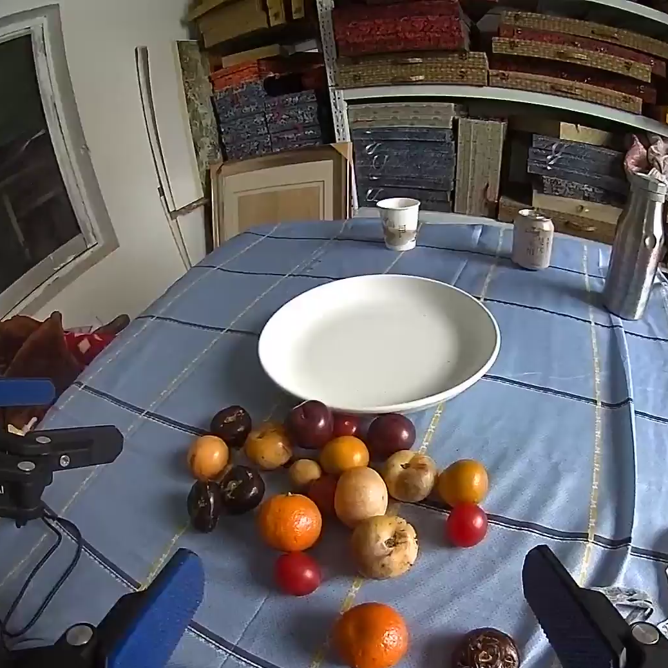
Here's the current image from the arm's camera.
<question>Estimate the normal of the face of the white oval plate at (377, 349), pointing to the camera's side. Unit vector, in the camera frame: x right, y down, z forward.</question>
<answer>[-0.13, -0.82, -0.56]</answer>
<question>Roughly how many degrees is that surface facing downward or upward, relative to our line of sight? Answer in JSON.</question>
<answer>{"direction": "up", "degrees": 53}</answer>
